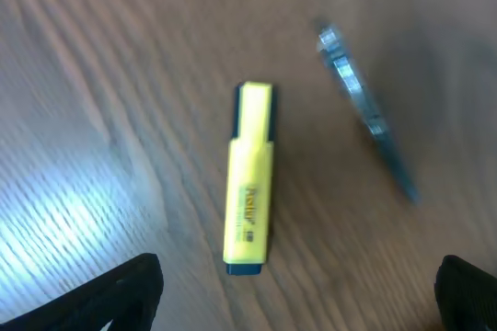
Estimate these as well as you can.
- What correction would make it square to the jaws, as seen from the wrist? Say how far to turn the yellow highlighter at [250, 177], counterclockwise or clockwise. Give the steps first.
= Ends: upper [256, 82]; lower [244, 274]
Axis, lower to upper (right, down, forward): [0.06, -1.00, -0.05]
Fingers: [0.15, -0.44, 0.89]
Result: Turn it 4 degrees CCW
